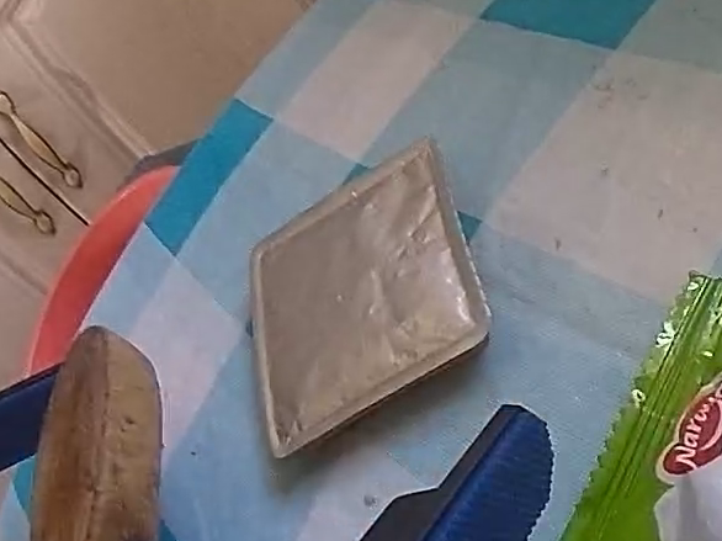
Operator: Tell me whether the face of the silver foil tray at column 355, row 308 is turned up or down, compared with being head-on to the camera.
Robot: Up
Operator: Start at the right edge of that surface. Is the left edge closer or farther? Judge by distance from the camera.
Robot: Farther
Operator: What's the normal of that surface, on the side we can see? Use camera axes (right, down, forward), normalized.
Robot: [-0.59, -0.49, -0.64]
